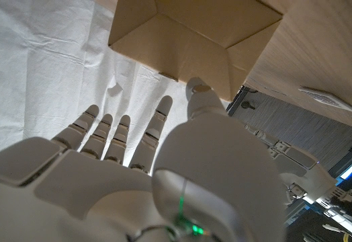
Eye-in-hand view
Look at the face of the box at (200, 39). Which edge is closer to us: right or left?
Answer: Left
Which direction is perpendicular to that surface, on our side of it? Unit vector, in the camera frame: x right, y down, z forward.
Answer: x=0.24, y=0.38, z=-0.90
